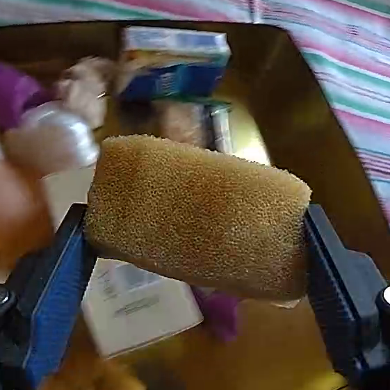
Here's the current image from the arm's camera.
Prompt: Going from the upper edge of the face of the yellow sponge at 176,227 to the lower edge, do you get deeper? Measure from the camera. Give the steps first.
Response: Normal (right, down, forward): x=0.06, y=-0.30, z=-0.95
Result: No

